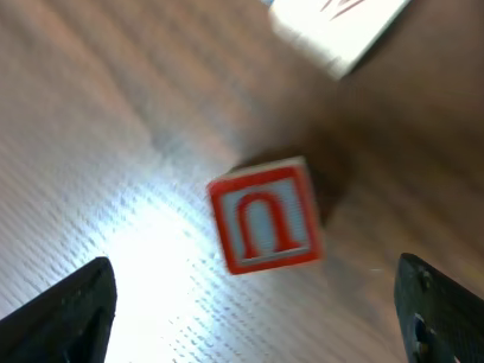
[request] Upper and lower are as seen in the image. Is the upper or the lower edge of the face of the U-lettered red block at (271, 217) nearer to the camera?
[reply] the upper edge
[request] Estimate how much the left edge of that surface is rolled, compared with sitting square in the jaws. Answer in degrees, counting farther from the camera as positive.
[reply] 6
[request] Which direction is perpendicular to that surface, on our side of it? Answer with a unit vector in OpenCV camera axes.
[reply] x=-0.13, y=0.13, z=-0.98
